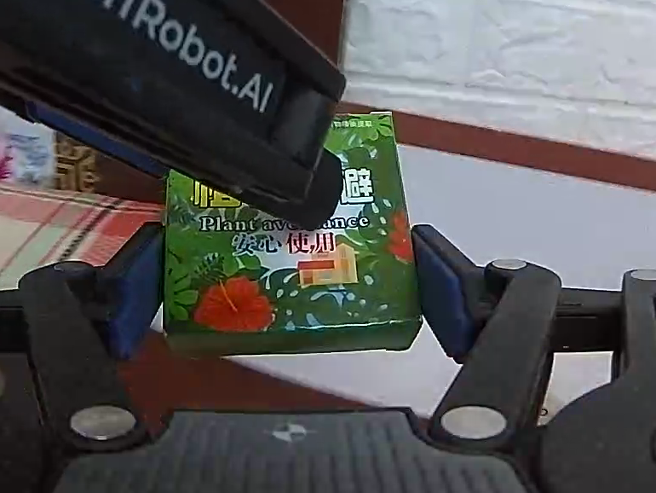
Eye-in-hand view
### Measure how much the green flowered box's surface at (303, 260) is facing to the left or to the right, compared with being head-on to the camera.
1° to the right

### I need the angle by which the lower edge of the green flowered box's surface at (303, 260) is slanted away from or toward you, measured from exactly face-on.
25° toward me

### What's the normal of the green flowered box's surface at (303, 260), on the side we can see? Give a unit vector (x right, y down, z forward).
x=0.05, y=-0.44, z=-0.90

